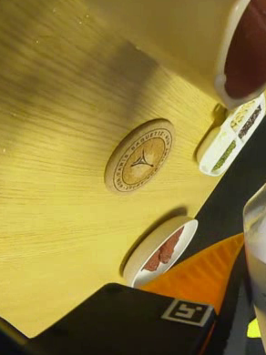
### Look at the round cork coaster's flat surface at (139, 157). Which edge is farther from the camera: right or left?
The right edge.

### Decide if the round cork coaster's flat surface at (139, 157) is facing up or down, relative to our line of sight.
Down.

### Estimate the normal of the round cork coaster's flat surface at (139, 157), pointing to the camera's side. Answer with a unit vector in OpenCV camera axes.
x=0.73, y=0.47, z=-0.50

